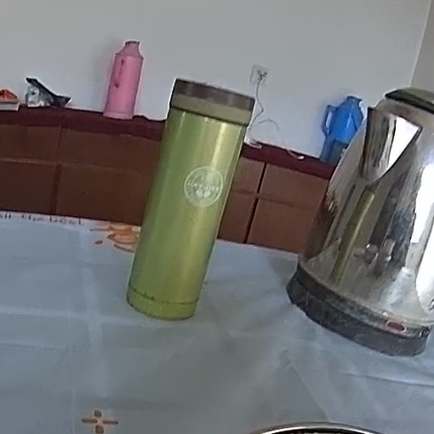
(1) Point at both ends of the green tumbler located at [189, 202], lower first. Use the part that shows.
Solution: [159, 317] and [219, 87]
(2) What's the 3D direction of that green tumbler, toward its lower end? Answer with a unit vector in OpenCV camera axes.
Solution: (-0.27, 0.95, 0.18)
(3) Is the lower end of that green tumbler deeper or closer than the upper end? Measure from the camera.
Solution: deeper
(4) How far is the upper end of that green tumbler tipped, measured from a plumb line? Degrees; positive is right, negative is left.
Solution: 1
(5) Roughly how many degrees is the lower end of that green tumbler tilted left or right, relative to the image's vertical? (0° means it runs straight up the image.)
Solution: 15 deg left
